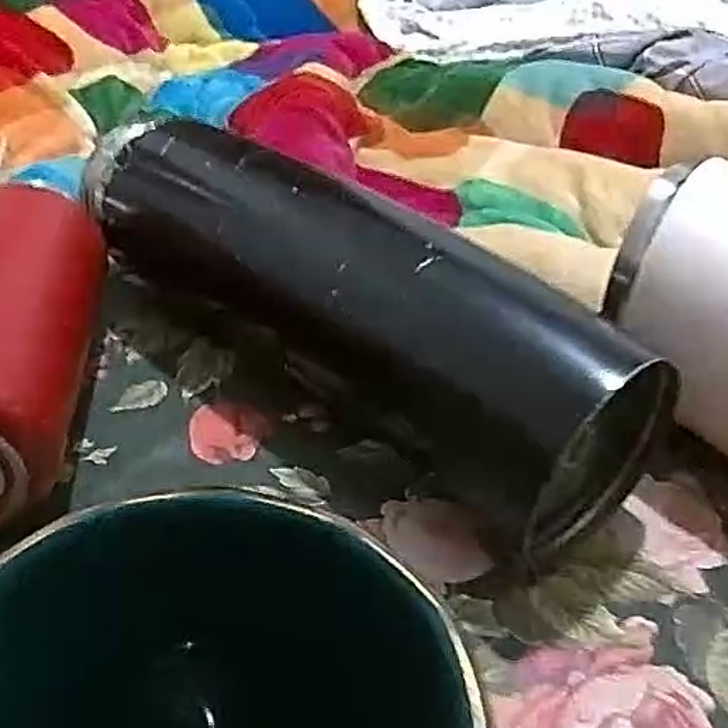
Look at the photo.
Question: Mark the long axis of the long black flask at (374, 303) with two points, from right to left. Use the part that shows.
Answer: (627, 494) and (100, 146)

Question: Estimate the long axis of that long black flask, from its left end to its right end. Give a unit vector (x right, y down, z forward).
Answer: [0.67, 0.50, -0.55]

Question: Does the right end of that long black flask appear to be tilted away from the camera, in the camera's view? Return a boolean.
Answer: False

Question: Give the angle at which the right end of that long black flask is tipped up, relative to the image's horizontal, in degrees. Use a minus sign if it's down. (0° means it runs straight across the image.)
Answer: -33

